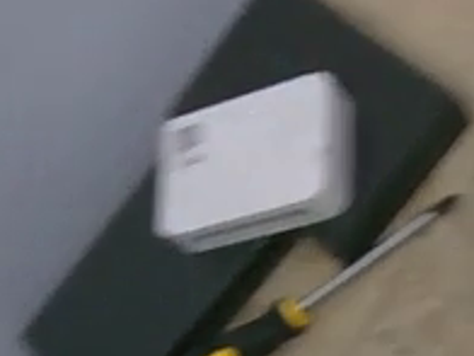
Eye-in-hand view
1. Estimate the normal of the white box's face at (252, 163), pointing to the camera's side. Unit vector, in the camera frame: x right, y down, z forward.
[-0.56, -0.43, -0.71]
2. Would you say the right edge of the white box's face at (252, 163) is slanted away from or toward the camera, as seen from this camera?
toward the camera
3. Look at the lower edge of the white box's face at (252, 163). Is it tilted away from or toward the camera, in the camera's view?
toward the camera
